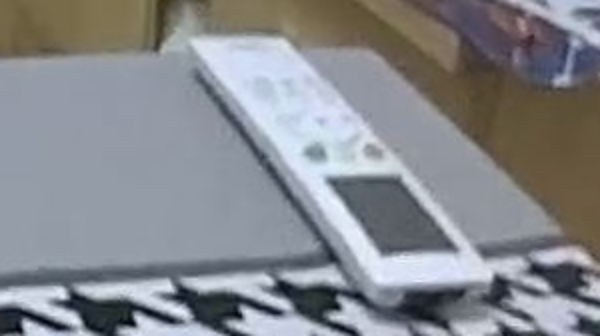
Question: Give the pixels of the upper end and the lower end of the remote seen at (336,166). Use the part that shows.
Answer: (205,25) and (460,314)

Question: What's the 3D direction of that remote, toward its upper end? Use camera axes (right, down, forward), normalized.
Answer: [-0.43, -0.48, 0.76]

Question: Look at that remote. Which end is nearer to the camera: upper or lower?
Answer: lower

